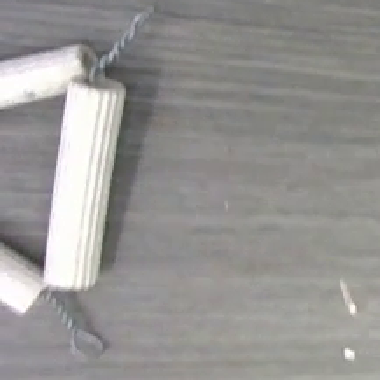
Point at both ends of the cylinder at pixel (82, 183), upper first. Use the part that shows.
(95, 77) and (68, 289)

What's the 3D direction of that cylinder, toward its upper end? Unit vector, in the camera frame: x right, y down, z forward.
[0.12, -0.92, -0.37]

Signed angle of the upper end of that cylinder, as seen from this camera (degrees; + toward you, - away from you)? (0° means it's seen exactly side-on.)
22

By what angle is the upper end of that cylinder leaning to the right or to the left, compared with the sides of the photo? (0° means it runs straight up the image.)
7 deg to the right.

